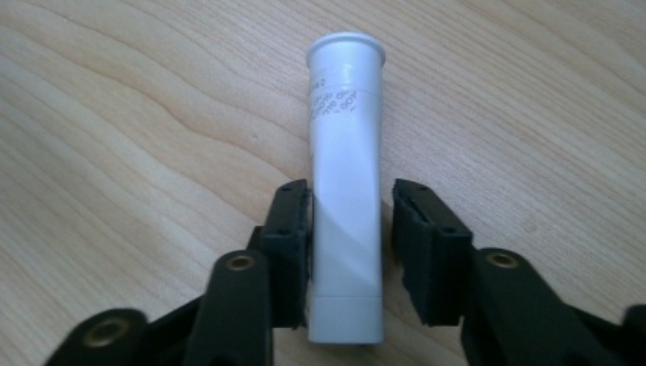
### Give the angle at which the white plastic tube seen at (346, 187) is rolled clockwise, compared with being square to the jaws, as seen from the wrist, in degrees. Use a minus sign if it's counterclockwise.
0

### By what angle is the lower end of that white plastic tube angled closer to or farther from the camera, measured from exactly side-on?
closer by 12°

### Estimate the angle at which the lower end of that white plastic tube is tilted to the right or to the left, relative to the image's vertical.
0°

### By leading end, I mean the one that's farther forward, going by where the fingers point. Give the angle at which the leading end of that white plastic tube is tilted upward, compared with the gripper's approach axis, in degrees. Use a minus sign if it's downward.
61

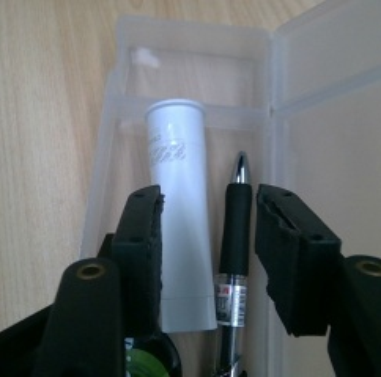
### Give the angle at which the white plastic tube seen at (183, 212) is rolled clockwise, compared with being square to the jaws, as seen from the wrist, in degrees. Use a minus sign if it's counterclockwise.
-7

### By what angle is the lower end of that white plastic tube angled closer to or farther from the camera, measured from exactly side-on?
closer by 6°

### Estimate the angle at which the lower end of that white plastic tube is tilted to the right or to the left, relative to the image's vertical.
right by 6°

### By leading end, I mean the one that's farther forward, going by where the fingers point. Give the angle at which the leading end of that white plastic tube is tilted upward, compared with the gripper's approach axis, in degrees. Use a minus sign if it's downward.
63

